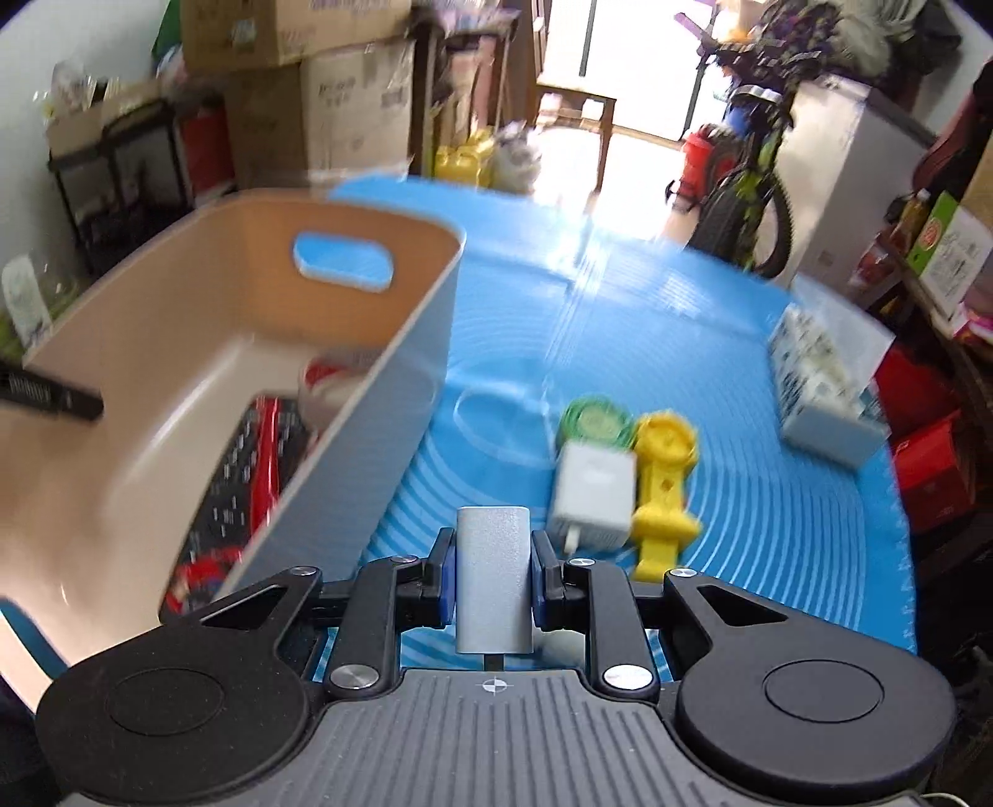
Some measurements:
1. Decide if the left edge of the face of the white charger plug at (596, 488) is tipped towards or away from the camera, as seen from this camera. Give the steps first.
Normal (right, down, forward): x=0.11, y=-0.66, z=-0.74
Result: towards the camera
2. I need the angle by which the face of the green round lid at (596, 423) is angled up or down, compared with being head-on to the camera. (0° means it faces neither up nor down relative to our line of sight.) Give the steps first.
Normal (right, down, forward): x=0.09, y=-0.68, z=-0.73
Result: up by 42 degrees
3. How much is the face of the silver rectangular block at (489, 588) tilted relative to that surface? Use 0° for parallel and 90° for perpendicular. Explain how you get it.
Normal (right, down, forward): x=-0.11, y=-0.58, z=-0.81
Other normal: x=0.09, y=-0.68, z=-0.73
Result: 13 degrees
